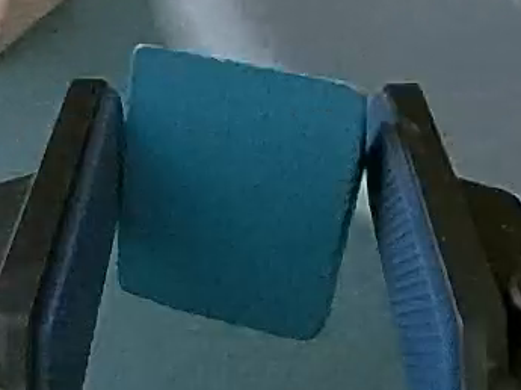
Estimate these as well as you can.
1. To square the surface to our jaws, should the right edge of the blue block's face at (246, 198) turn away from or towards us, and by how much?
turn it 11 deg away from us
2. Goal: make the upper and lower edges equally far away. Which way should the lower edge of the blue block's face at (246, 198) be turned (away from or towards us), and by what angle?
turn it 22 deg towards us
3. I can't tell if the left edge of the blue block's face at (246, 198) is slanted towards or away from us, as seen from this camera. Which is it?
away from us
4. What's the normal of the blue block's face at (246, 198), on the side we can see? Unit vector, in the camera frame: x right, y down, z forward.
(-0.16, 0.36, -0.92)
